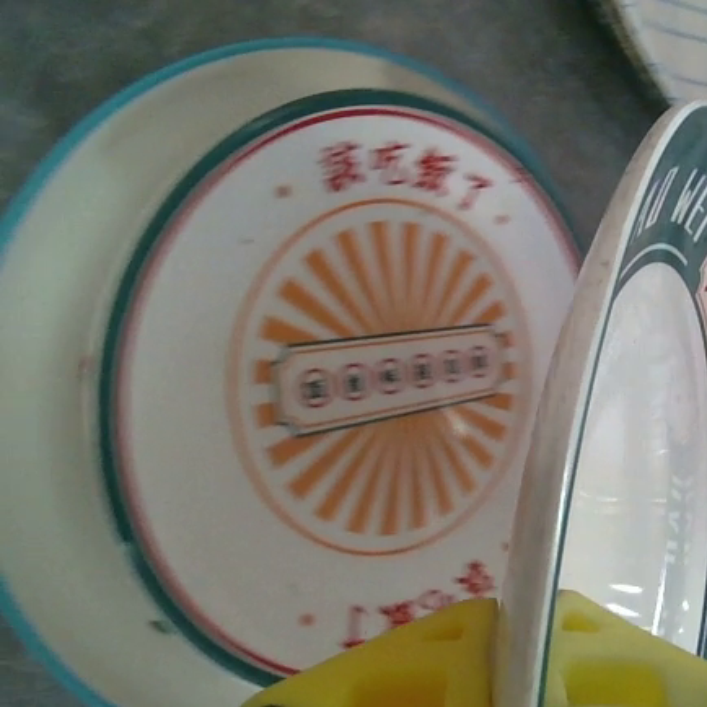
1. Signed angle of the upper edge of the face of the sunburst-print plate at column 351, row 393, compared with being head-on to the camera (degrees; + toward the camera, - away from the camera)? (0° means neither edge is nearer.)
6
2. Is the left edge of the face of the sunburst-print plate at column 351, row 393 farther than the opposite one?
No
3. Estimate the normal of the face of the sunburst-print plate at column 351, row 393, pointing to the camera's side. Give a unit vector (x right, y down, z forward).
[0.50, 0.04, -0.87]
